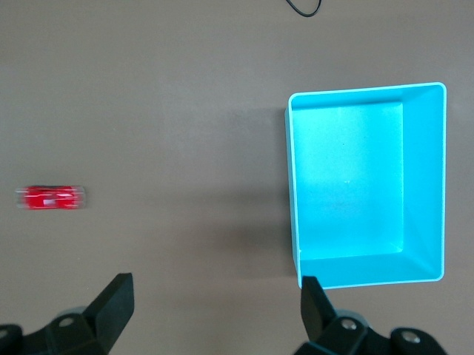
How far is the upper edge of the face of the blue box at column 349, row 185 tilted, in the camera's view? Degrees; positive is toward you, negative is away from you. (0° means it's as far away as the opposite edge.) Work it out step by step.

Normal (right, down, forward): (-0.02, 0.11, -0.99)
Result: 9

